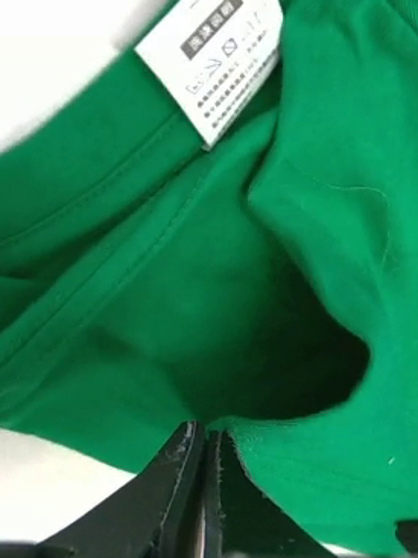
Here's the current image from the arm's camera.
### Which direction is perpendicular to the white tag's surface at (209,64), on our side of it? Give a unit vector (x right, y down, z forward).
[0.50, 0.39, -0.77]

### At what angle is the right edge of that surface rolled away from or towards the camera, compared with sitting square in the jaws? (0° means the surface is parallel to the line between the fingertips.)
32° away from the camera

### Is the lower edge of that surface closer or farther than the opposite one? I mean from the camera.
farther

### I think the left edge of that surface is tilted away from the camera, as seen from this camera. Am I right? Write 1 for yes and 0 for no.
0

